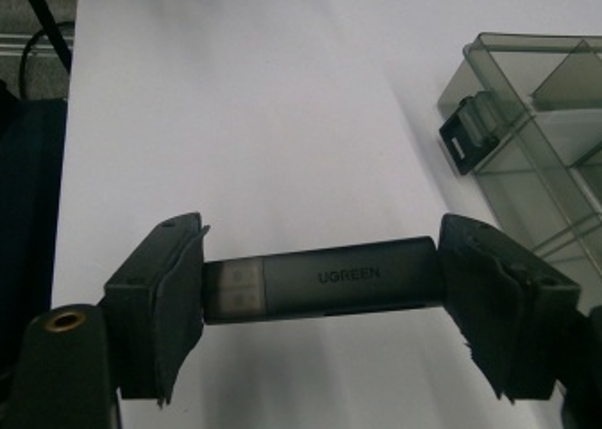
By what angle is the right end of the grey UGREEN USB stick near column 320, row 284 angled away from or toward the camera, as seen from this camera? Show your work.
Ends: right column 441, row 271; left column 202, row 296
Axis, left to right (right, down, forward): x=0.99, y=-0.10, z=0.05
Result: Away by 5°.
